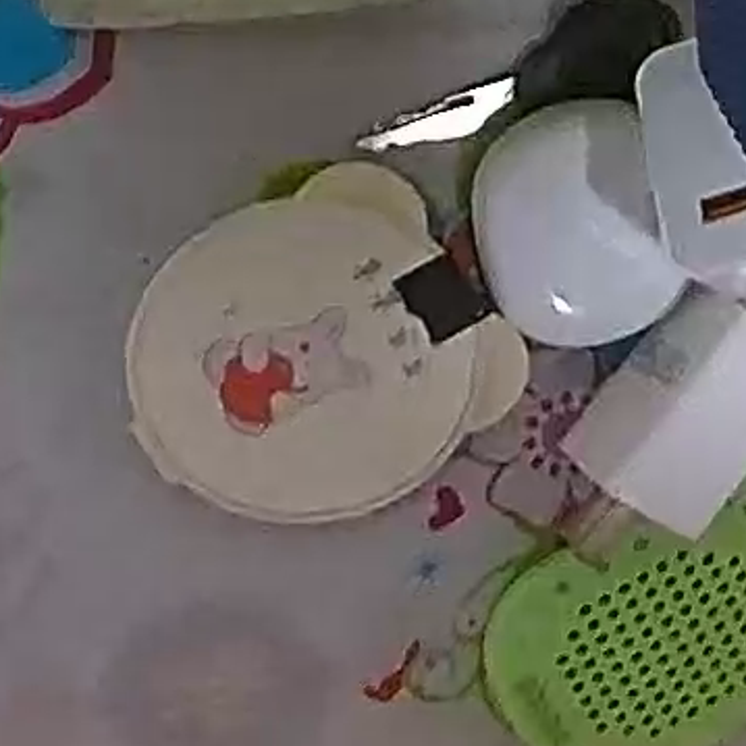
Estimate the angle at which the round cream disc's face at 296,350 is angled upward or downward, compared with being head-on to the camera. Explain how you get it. Normal (right, down, forward): [0.07, 0.18, -0.98]
Result: down by 9°
